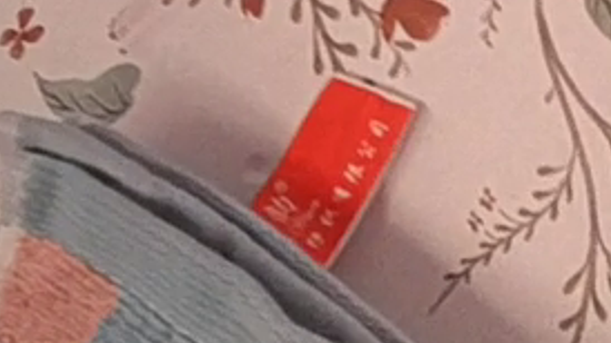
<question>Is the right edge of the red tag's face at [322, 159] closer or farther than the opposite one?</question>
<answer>Closer</answer>
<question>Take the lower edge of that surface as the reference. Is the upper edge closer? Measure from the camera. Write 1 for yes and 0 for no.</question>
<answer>0</answer>
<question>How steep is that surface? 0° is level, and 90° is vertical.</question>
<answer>6 deg</answer>
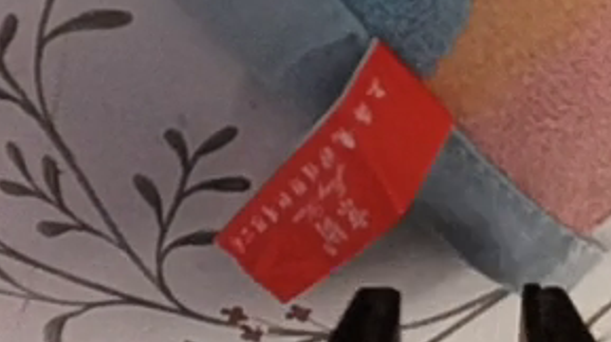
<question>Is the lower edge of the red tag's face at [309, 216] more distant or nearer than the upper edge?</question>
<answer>More distant</answer>
